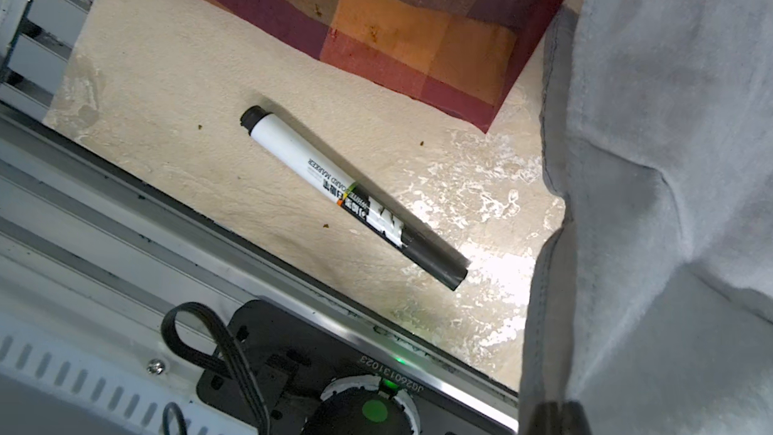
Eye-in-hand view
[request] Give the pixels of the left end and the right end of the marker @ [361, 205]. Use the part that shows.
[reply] [245, 111] and [459, 284]
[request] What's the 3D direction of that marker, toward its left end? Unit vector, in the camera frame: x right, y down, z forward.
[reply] [-0.77, -0.63, 0.04]
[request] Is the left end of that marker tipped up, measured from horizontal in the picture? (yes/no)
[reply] yes
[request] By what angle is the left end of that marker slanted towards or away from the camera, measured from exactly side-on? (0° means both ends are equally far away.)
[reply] away by 6 degrees
